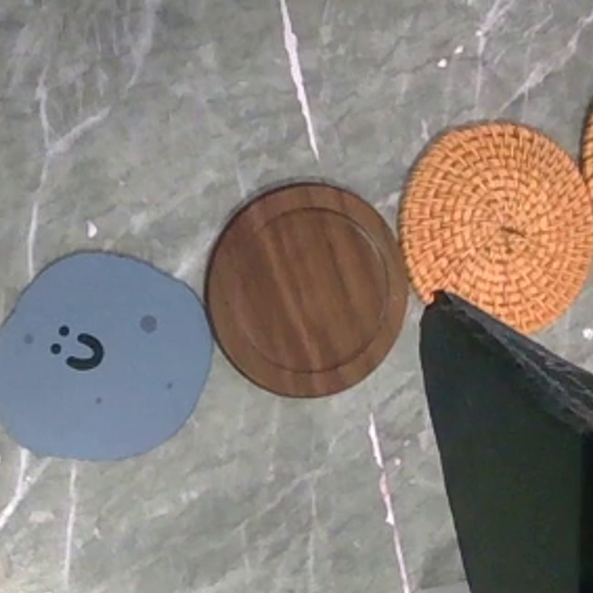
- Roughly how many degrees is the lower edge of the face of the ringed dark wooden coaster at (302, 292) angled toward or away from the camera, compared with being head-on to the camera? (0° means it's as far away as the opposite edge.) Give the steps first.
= Normal (right, down, forward): x=0.36, y=0.08, z=-0.93
Result: Away by 4°
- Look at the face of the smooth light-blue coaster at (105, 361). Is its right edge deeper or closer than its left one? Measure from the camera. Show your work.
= Normal (right, down, forward): x=0.35, y=0.08, z=-0.93
Result: Deeper
